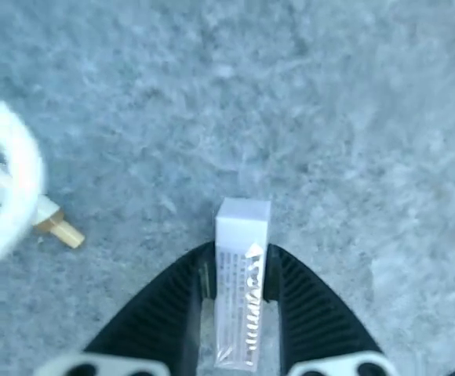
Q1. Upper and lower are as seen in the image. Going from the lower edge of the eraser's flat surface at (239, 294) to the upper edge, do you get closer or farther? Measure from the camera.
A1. Closer.

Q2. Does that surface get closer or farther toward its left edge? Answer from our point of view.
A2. Farther.

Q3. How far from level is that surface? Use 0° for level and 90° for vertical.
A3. 7 deg.

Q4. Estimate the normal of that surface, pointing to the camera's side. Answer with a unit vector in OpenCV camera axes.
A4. x=-0.20, y=0.42, z=-0.88

